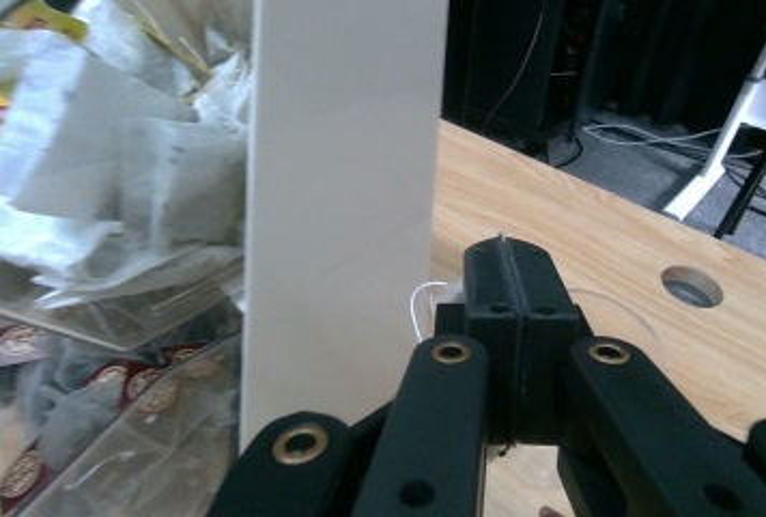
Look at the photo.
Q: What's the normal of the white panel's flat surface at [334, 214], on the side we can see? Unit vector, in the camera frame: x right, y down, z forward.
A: x=0.67, y=0.48, z=-0.57
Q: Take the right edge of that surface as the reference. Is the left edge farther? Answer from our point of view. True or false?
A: False
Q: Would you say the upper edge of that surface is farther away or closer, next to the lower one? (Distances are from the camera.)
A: Closer
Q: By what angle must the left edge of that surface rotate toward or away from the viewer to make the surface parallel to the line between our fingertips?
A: Turn it away from the viewer by 48 degrees
